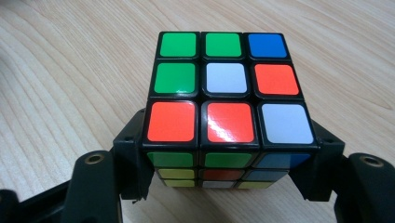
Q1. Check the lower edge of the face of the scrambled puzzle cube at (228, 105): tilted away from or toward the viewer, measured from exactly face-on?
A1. Toward the viewer

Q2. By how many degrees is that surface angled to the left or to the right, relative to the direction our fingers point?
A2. To the left by 1°

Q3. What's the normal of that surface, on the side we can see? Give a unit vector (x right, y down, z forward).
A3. [0.00, -0.47, -0.88]

